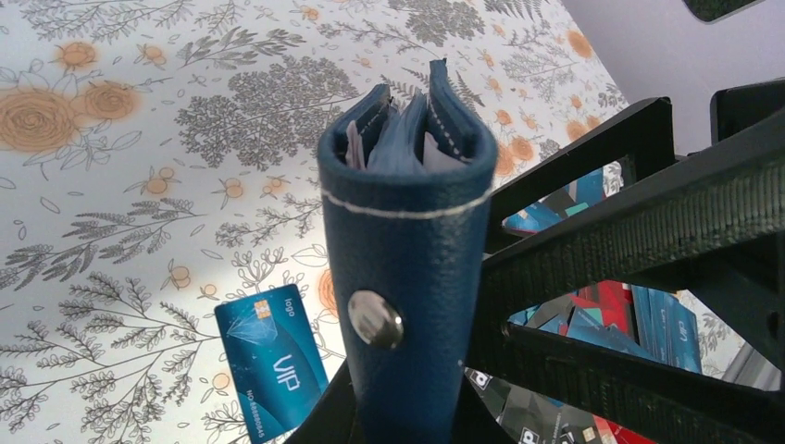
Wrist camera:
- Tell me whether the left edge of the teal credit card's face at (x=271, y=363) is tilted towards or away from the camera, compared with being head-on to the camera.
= towards
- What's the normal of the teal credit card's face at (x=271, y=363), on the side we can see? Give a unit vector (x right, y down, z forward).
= [0.42, -0.35, -0.84]
